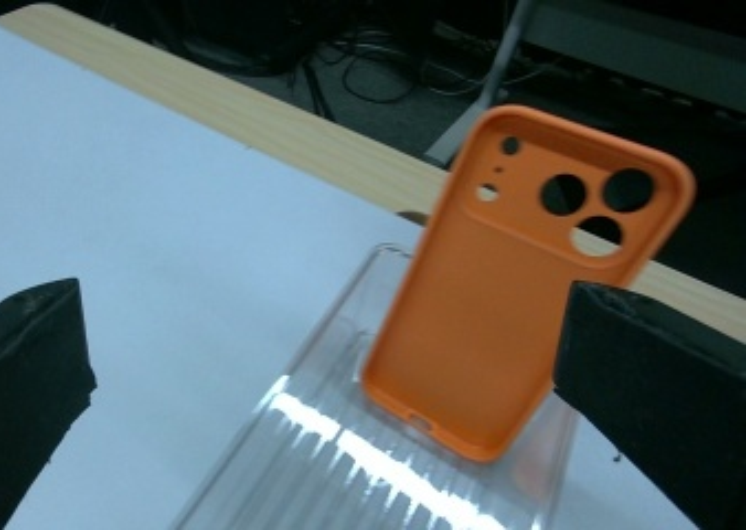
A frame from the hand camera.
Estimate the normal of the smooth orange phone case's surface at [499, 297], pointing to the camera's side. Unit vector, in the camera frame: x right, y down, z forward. [-0.36, 0.37, -0.86]
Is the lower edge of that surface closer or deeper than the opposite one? deeper
